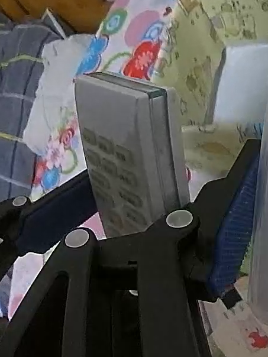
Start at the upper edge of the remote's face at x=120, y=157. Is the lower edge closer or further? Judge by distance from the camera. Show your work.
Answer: Normal (right, down, forward): x=-0.75, y=0.38, z=-0.54
Result: further
